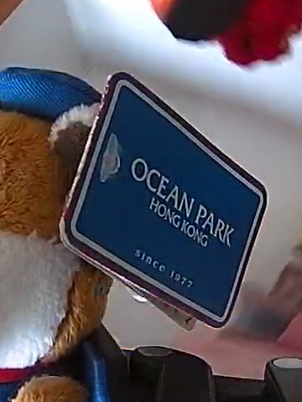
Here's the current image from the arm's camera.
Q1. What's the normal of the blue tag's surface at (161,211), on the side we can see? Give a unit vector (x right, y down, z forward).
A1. [0.70, -0.01, -0.71]

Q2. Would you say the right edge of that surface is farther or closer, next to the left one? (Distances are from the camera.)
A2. farther

